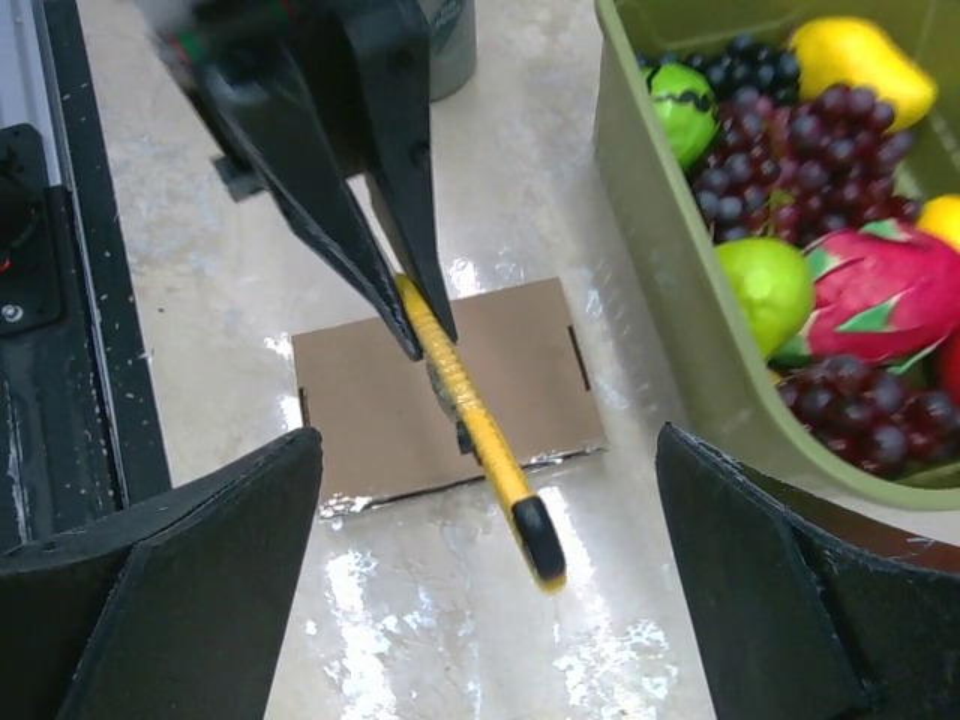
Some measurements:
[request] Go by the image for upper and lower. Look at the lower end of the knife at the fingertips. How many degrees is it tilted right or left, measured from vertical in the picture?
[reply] 28 degrees right
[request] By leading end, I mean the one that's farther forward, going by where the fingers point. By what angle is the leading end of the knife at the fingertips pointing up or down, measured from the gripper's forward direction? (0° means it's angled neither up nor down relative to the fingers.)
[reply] 0 degrees
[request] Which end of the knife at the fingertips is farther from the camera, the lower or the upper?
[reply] The upper end
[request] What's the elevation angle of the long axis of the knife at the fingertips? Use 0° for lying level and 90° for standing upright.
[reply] 19 degrees
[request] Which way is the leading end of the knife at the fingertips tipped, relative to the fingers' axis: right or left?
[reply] Left
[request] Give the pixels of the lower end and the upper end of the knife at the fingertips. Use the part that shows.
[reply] <564, 587> and <398, 274>
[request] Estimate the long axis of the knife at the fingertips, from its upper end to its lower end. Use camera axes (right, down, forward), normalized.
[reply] (0.40, 0.69, -0.60)
